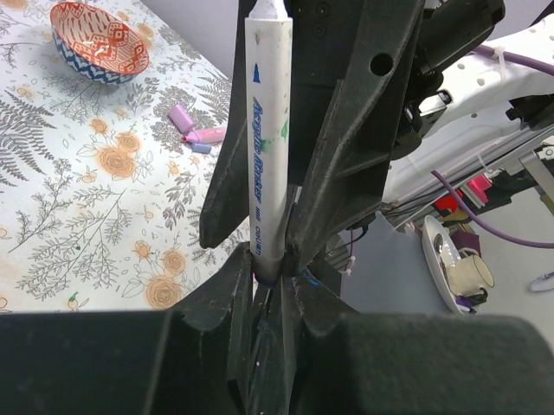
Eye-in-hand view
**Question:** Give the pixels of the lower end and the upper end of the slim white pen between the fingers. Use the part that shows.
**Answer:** (268, 286) and (267, 0)

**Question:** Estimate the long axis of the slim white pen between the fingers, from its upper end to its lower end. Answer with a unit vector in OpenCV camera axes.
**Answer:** x=-0.01, y=0.87, z=0.50

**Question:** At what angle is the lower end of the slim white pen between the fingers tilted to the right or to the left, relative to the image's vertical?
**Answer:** 0 degrees

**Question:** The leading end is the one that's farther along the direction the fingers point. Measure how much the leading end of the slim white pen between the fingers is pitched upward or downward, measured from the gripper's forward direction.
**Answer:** 70 degrees up

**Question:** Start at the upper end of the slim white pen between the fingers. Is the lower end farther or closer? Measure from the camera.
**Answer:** Farther

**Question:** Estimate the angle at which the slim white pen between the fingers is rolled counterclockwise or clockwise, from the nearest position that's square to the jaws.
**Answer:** 0 degrees

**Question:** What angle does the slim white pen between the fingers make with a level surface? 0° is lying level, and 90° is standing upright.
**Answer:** 47 degrees

